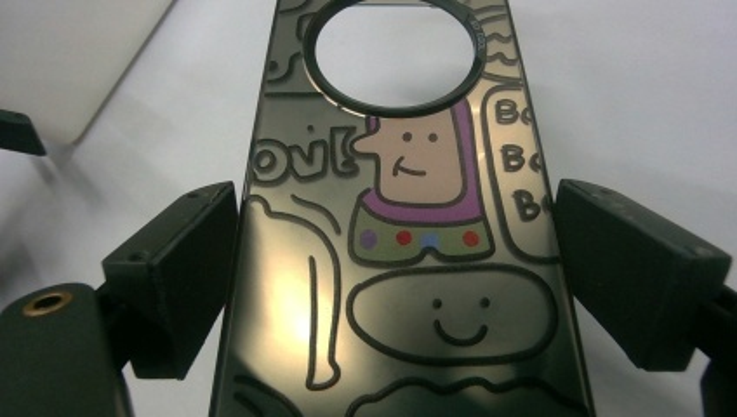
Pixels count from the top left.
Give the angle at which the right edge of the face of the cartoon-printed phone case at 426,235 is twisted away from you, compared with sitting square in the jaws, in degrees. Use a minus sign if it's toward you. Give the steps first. Normal (right, down, forward): x=-0.02, y=-0.38, z=-0.92
Line between the fingertips: x=1.00, y=0.01, z=0.01
Result: -2
